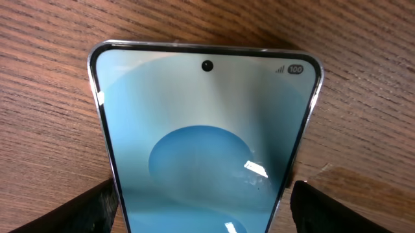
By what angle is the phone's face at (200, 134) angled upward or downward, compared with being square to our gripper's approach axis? Downward by 3°.
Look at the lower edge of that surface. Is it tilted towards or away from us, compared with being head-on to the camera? Away from us.
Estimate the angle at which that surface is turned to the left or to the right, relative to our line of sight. To the left by 1°.
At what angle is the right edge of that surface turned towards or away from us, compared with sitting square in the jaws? Away from us by 1°.
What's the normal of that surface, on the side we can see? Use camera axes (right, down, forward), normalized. [0.01, 0.48, -0.88]
